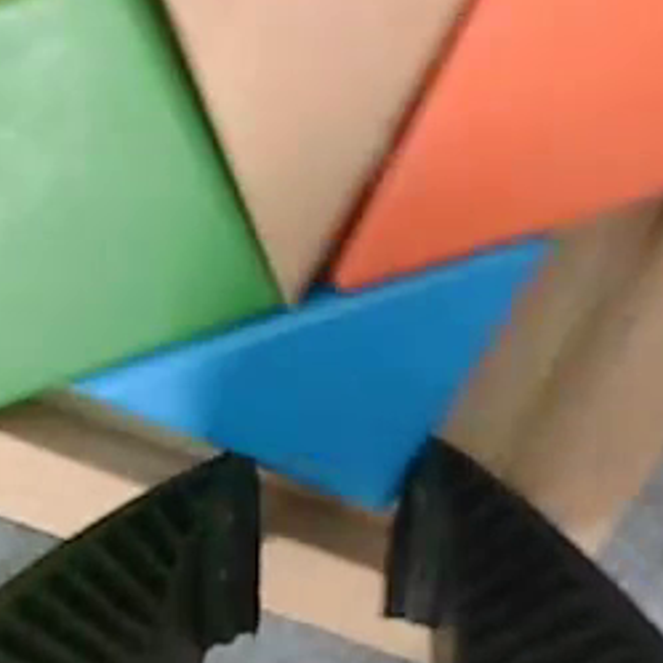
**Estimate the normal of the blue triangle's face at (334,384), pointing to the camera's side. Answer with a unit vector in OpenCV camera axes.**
[0.02, 0.56, -0.83]

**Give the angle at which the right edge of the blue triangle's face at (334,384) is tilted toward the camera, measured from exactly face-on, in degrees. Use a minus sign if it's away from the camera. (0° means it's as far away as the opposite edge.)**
-2

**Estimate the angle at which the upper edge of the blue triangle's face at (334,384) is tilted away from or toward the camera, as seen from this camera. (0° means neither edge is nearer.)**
37° toward the camera

